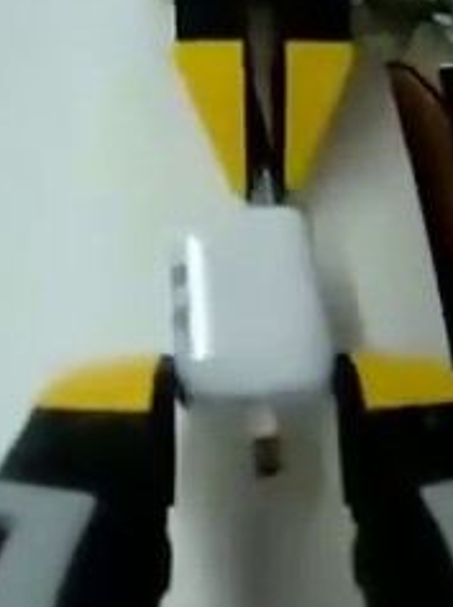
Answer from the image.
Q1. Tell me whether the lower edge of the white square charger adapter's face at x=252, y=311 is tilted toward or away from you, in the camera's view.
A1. toward

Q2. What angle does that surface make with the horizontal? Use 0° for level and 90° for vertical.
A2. 1°

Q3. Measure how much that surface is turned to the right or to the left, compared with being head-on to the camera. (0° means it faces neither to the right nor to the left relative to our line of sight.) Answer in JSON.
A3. {"direction": "left", "degrees": 1}

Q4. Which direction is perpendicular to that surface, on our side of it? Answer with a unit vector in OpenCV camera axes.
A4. (-0.05, -0.39, -0.92)

